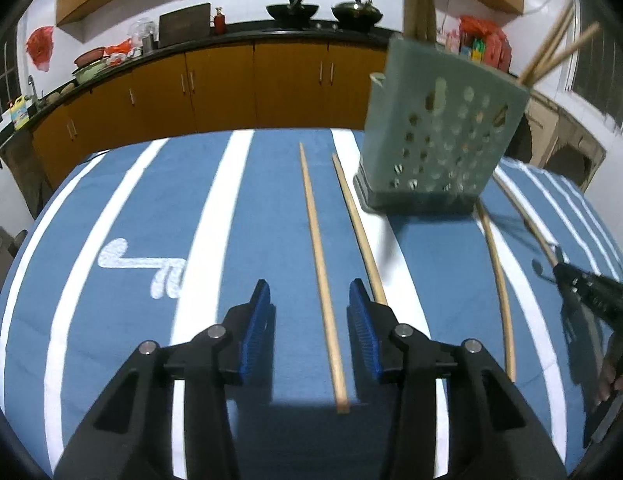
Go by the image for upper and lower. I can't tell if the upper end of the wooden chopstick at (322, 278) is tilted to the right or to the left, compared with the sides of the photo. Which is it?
to the left
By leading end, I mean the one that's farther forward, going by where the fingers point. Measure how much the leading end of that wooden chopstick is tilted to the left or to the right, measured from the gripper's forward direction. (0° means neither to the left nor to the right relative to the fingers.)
7° to the left
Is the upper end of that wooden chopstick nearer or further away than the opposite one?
further away
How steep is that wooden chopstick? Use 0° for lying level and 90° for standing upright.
1°
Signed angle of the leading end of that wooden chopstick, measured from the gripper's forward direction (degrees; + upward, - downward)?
31
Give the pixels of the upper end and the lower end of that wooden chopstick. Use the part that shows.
(300, 142) and (342, 413)
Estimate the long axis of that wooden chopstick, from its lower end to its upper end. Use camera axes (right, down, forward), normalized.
[-0.11, -0.76, 0.64]
